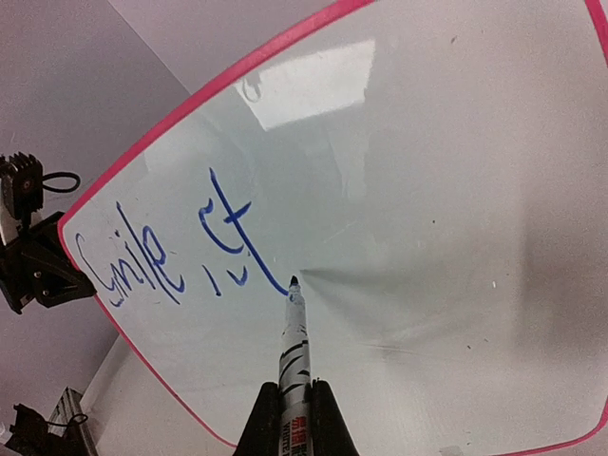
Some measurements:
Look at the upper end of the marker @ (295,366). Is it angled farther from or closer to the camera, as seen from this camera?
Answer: farther
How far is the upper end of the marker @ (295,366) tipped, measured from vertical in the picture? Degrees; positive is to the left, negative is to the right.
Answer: -1
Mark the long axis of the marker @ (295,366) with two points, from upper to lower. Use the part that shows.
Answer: (296,276) and (294,455)
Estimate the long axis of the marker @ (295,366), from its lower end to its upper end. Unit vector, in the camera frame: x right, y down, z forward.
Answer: x=-0.01, y=-0.39, z=0.92
